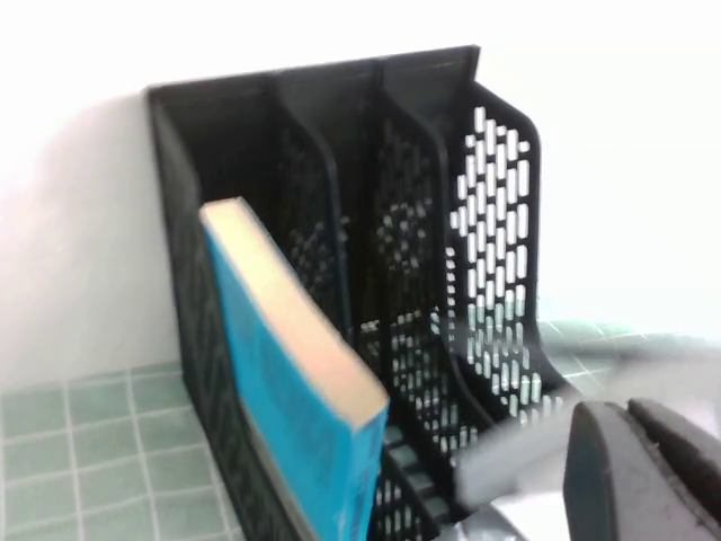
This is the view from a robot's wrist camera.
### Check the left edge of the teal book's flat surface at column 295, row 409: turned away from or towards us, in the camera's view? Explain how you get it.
Normal (right, down, forward): [-0.85, 0.29, -0.45]
Result: away

